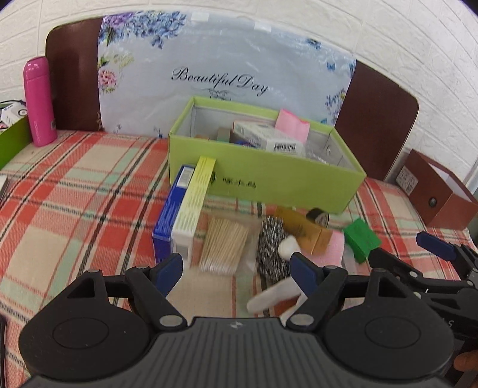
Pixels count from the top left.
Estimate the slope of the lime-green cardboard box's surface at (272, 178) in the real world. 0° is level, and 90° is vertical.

88°

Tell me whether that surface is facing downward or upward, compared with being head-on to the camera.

downward

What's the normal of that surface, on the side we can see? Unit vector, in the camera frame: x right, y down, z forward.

x=-0.02, y=0.69, z=-0.72

